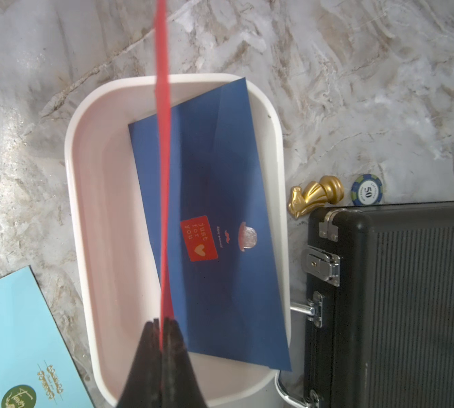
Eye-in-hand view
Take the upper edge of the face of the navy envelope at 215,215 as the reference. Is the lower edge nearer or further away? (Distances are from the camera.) Further away
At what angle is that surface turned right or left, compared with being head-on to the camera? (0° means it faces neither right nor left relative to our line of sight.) Left by 3°
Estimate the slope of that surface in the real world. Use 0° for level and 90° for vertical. 25°
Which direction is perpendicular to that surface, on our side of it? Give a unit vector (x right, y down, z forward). (0.00, 0.22, -0.97)
